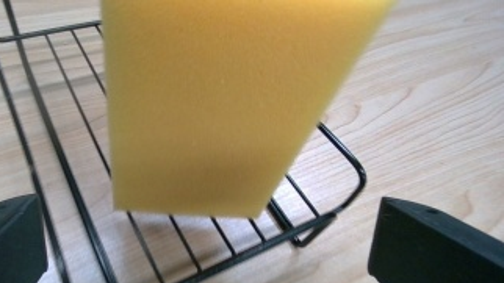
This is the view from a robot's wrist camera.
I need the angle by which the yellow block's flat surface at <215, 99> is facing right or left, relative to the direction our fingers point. 2° left
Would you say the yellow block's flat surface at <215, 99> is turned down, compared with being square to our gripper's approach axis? Yes
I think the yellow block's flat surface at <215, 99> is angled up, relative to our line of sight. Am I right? No
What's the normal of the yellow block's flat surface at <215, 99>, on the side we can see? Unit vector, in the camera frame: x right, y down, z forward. (0.12, 0.73, -0.68)
